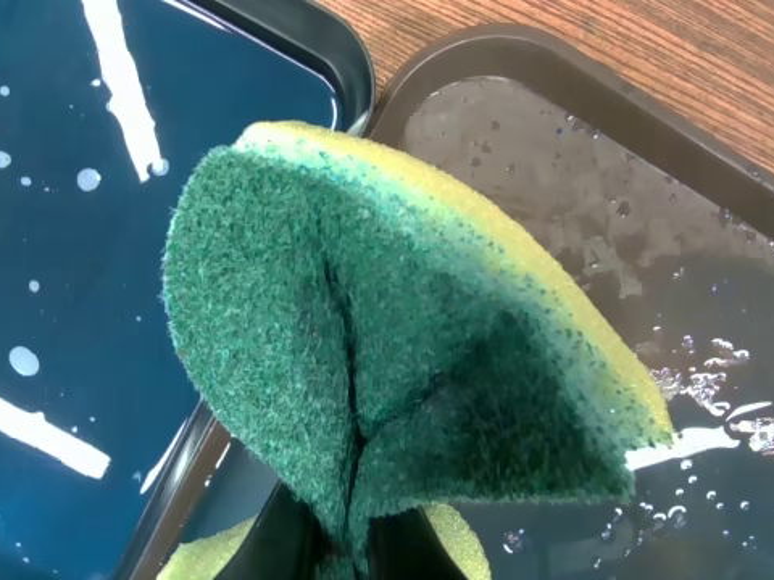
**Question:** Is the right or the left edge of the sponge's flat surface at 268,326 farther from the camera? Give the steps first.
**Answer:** Normal (right, down, forward): x=-0.13, y=0.03, z=-0.99
Result: the left edge

